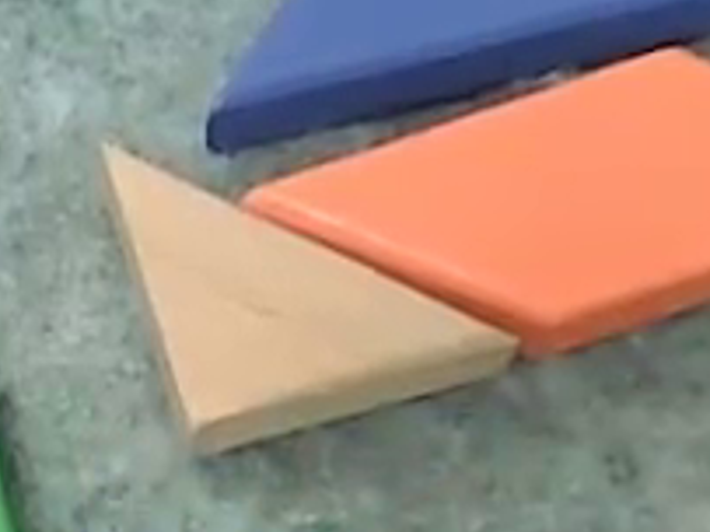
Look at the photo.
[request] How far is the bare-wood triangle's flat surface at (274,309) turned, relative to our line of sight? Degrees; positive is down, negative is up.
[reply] -35
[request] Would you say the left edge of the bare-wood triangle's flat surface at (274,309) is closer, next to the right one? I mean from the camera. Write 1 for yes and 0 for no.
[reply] 1
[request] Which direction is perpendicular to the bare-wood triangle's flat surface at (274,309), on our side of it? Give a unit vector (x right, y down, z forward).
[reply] [0.18, -0.59, -0.79]
